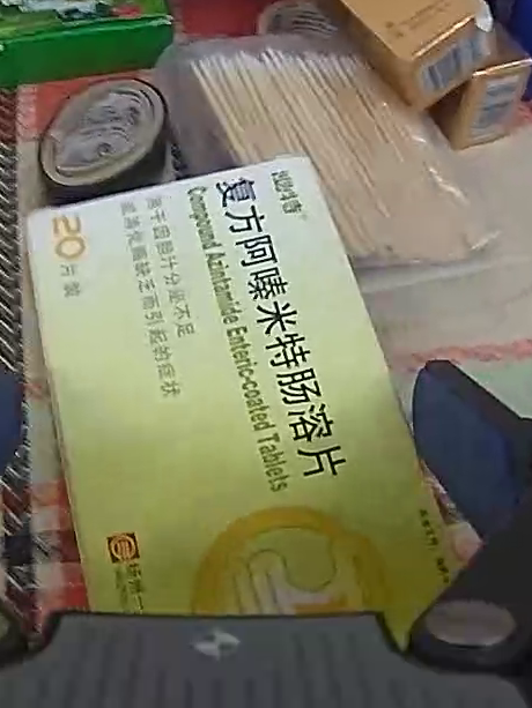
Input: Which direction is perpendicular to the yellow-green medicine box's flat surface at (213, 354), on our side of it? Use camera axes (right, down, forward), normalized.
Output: x=0.02, y=-0.35, z=-0.94
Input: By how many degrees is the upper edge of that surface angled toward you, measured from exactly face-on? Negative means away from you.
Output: -21
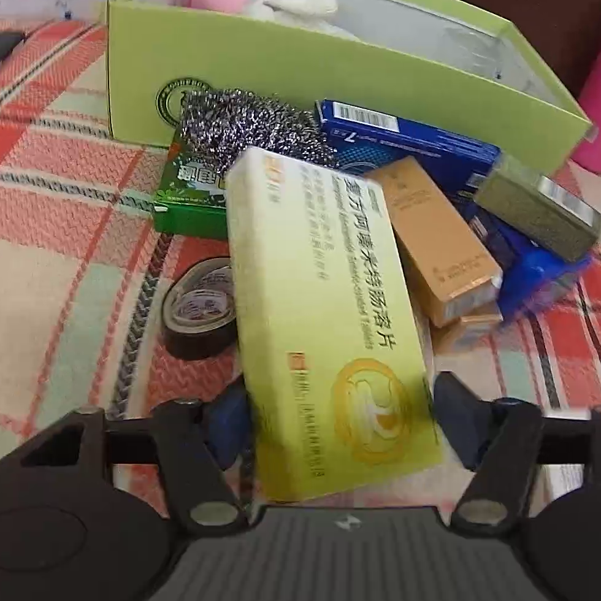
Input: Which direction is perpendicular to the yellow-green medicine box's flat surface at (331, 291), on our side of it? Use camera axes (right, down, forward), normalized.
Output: x=0.46, y=-0.28, z=-0.85
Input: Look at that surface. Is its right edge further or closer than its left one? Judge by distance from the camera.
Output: Further.
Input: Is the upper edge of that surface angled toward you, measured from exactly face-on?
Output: No.
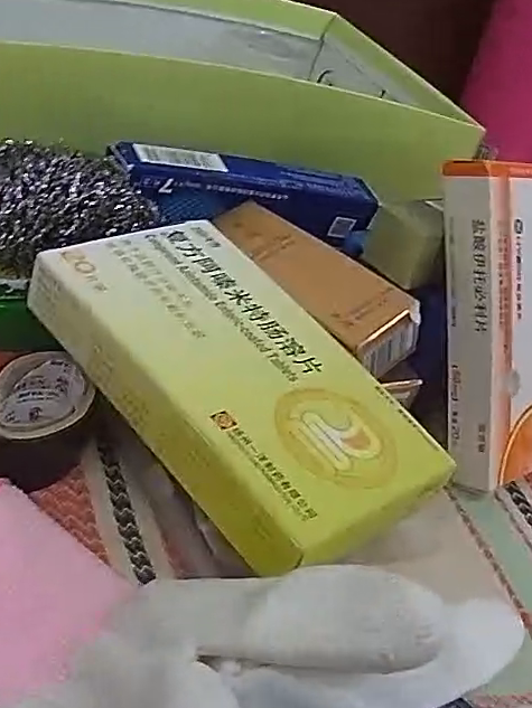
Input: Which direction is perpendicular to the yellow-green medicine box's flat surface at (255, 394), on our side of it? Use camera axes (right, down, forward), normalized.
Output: x=0.35, y=-0.72, z=-0.60
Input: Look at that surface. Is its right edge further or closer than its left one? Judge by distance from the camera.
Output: Further.
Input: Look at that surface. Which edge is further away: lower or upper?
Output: The upper edge.
